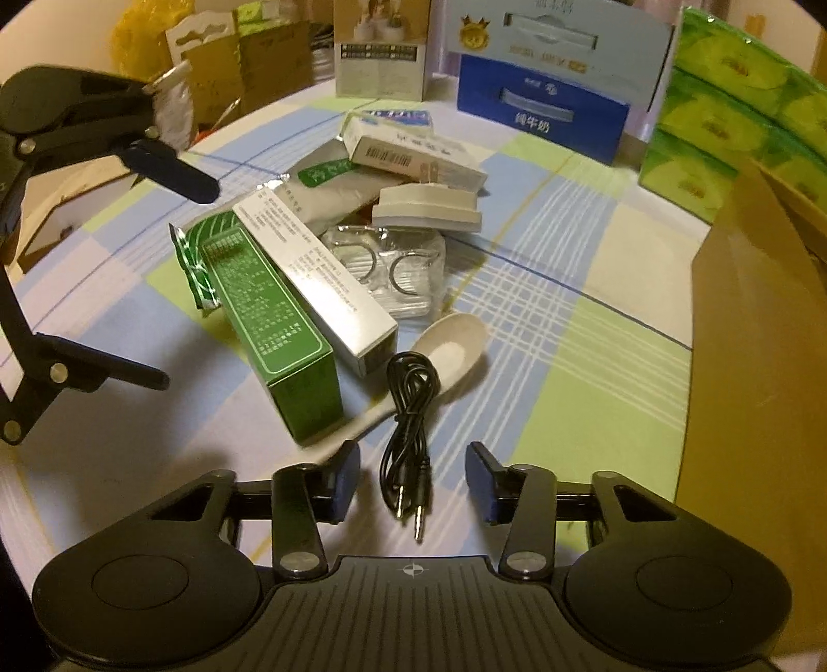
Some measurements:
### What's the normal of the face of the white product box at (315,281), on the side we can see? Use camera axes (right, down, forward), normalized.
(0.12, -0.42, -0.90)

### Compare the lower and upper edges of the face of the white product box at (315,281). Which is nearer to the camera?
Lower.

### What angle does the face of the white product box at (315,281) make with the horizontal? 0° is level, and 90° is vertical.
13°.

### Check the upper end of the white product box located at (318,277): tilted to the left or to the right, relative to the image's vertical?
Left.

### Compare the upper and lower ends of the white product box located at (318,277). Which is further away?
Upper.

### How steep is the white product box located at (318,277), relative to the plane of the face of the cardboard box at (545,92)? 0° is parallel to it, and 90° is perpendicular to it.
14°.

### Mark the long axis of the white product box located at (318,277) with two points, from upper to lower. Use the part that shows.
(250,192) and (387,362)

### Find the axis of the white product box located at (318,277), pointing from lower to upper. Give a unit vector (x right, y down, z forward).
(-0.63, -0.73, 0.25)

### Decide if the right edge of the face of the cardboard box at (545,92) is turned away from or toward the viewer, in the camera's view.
Toward.

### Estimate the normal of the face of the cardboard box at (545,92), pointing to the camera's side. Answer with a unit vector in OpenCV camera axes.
(-0.56, 0.61, -0.55)

